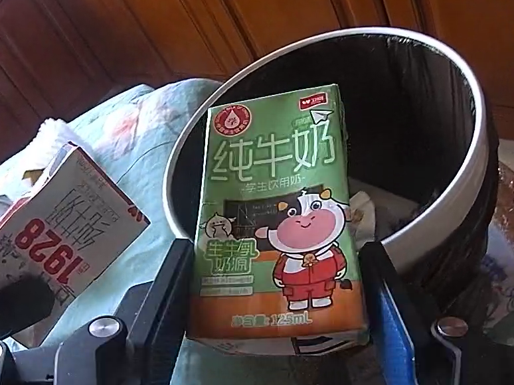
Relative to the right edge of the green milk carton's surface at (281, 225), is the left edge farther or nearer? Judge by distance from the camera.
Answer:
Farther
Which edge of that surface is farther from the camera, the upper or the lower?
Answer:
The upper edge
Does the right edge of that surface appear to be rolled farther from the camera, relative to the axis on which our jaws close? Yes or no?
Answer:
No
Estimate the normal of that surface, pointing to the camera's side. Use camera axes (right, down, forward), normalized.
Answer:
(-0.36, -0.52, -0.78)
